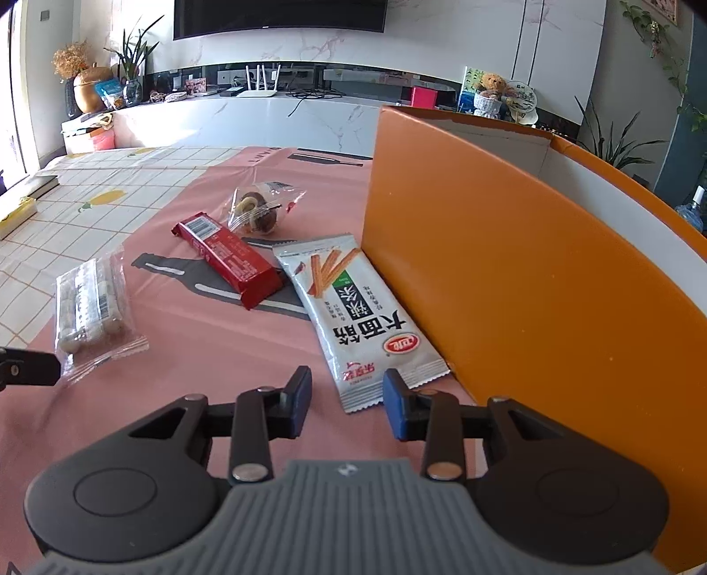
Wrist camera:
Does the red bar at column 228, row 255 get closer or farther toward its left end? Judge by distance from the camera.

farther

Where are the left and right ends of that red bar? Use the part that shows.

column 184, row 214 and column 274, row 297

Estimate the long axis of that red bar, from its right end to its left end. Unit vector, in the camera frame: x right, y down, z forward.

[-0.73, -0.53, 0.43]

